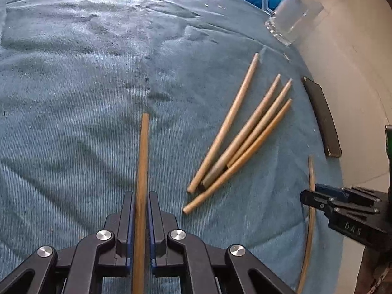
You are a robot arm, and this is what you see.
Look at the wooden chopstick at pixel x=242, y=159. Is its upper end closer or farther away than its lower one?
farther away
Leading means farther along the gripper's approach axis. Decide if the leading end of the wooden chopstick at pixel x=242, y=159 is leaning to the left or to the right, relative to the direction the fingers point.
right
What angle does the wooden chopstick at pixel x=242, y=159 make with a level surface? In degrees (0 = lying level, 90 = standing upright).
0°
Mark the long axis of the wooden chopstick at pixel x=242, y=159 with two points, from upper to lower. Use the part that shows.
x=292, y=100 and x=184, y=213
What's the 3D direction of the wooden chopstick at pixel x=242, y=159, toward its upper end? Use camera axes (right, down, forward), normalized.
[0.67, -0.49, 0.55]
